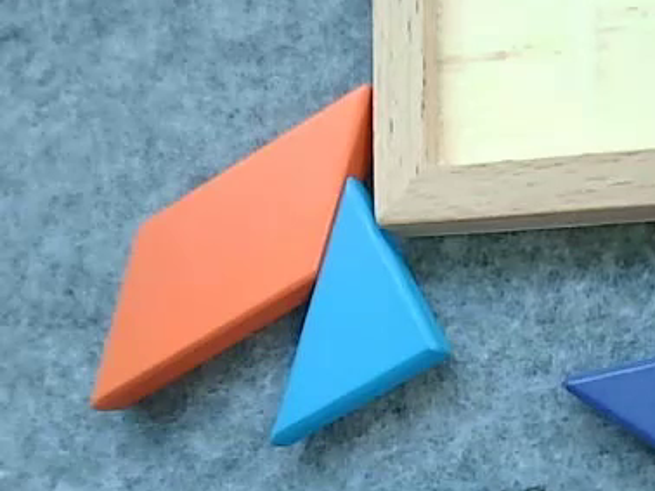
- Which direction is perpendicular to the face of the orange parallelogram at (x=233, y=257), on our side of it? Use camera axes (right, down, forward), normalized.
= [-0.44, -0.24, -0.87]
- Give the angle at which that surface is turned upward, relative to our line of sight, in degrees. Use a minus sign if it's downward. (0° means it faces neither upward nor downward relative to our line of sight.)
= 15
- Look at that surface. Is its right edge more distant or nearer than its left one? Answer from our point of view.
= nearer
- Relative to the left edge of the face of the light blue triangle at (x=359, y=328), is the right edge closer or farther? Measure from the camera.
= closer
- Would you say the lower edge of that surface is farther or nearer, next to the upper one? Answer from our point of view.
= nearer
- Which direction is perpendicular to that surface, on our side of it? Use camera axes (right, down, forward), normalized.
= [-0.43, -0.24, -0.87]
